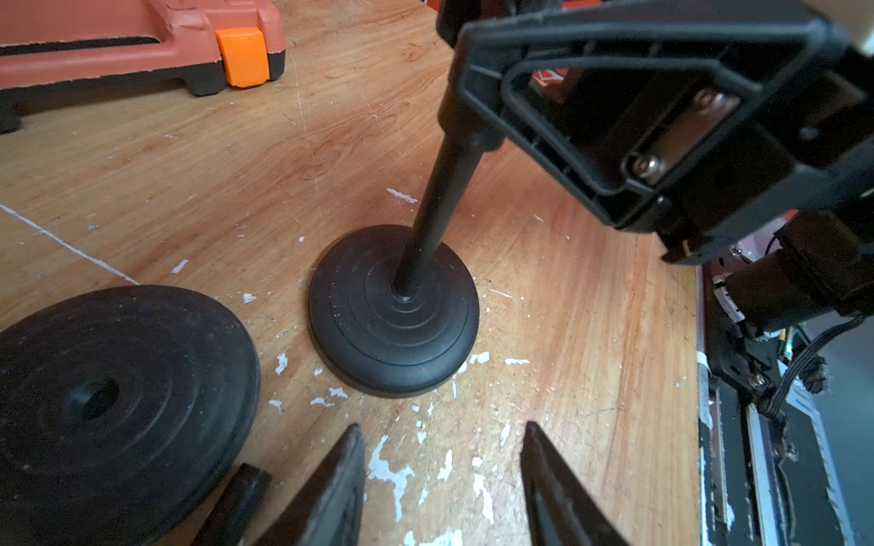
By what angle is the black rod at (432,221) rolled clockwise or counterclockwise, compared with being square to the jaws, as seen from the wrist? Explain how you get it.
Ends: lower (399,296); upper (466,141)
Axis, upper to lower (right, down, forward): (-0.30, 0.51, 0.81)
Fingers: (0.01, -0.47, 0.88)
Result: 21° CW

